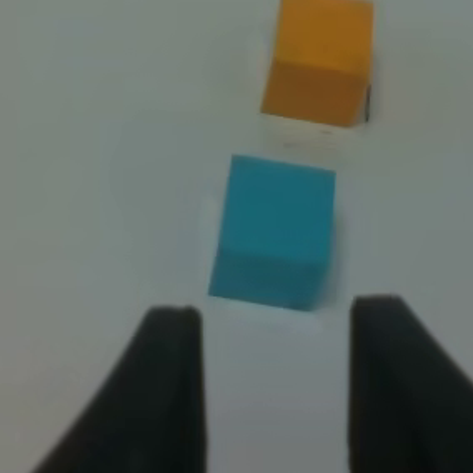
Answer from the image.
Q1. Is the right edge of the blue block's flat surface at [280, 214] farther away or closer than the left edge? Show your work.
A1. Normal (right, down, forward): [0.10, -0.41, -0.90]
Result: Farther away

